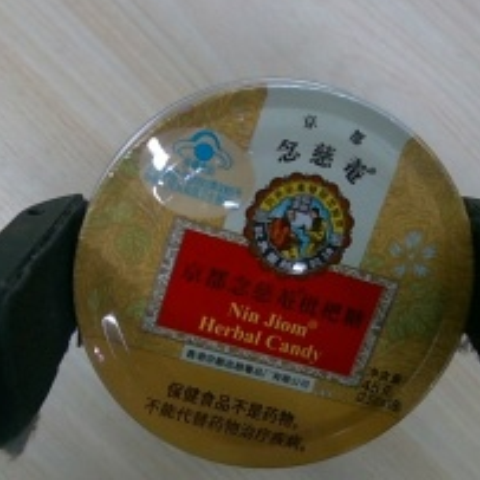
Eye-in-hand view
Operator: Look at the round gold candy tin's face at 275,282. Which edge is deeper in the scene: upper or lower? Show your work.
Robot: Normal (right, down, forward): [0.10, 0.24, -0.97]
Result: lower
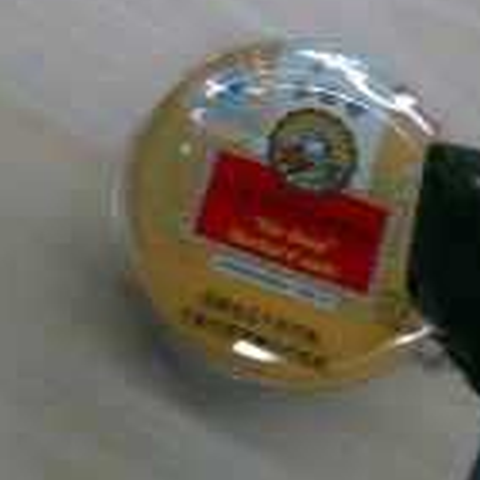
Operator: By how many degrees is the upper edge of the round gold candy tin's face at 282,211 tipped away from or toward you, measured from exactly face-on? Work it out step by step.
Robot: Normal (right, down, forward): [0.27, -0.04, -0.96]
Result: away by 5°
